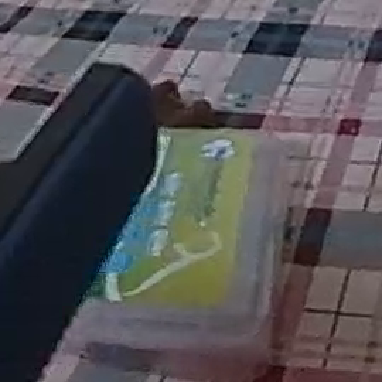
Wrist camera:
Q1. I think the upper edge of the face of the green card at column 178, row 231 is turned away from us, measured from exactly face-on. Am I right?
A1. Yes.

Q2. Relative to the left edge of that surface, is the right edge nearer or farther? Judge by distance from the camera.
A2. Nearer.

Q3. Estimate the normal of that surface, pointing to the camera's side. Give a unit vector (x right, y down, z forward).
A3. [-0.19, -0.74, -0.65]

